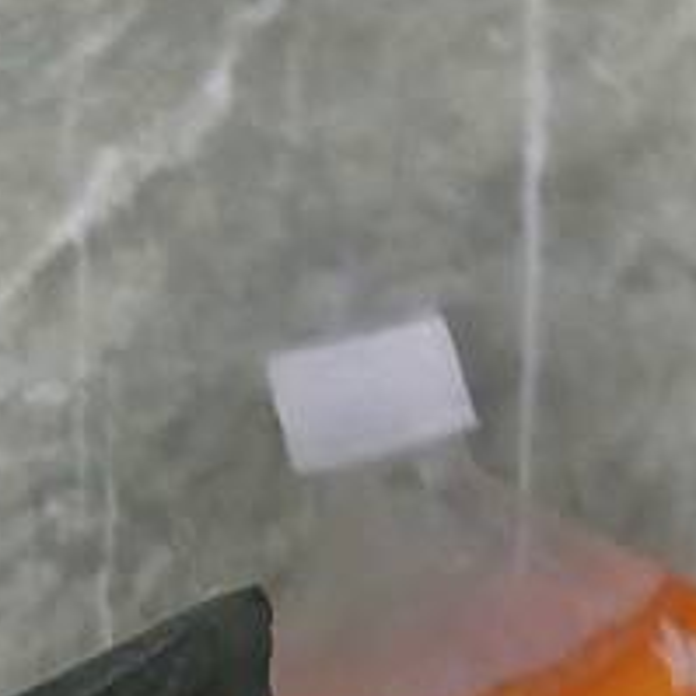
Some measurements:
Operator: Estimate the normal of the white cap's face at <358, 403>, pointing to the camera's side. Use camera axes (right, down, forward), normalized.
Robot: [0.31, 0.01, -0.95]
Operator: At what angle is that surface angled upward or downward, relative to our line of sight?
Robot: 3 deg downward
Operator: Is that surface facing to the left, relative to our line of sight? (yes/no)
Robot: no
